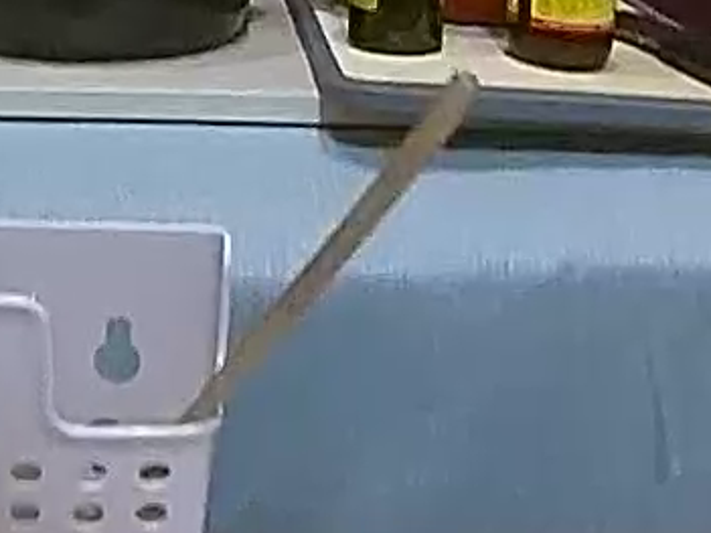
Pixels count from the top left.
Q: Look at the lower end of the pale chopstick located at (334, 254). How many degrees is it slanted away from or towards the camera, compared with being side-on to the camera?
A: away from the camera by 33 degrees
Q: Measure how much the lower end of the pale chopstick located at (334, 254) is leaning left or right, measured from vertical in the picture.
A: left by 39 degrees
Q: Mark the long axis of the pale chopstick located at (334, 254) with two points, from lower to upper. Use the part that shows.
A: (186, 425) and (473, 76)
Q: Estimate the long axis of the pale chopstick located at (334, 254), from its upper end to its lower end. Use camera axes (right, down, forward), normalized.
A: [-0.57, 0.64, 0.52]
